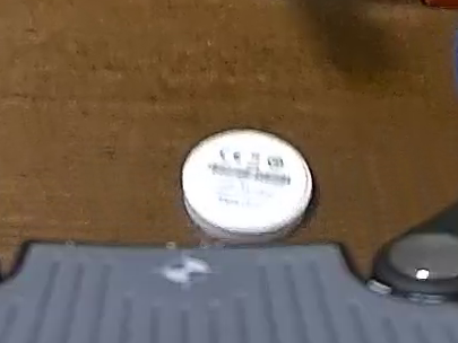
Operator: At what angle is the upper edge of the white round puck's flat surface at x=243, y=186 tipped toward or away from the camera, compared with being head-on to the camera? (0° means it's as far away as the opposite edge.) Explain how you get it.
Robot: Normal (right, down, forward): (0.04, -0.56, -0.83)
Result: 33 degrees away
